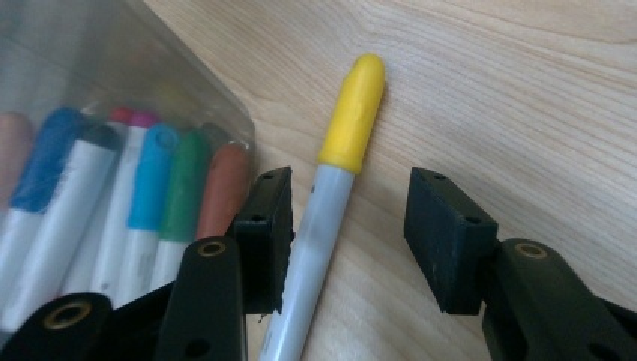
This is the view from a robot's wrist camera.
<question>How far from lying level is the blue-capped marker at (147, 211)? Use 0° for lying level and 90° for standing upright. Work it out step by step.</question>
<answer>Ends: upper (162, 124); lower (130, 306)
Axis, lower to upper (right, down, forward): [0.11, -0.99, 0.12]
Up: [-0.31, -0.18, -0.93]
Result: 1 degree</answer>
